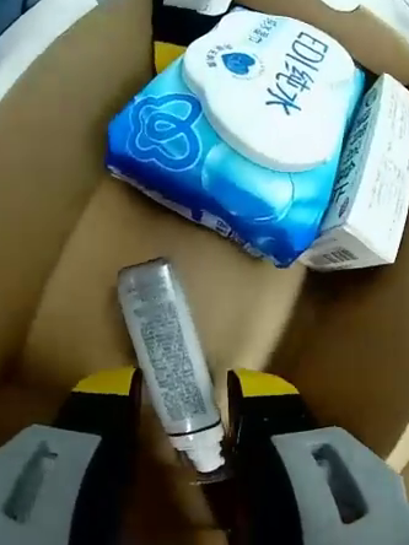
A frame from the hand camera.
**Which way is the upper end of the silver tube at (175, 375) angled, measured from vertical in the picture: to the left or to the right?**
Left

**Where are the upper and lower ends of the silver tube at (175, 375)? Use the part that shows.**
(140, 263) and (215, 482)

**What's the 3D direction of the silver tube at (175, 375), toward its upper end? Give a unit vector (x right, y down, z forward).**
(-0.32, -0.94, 0.10)

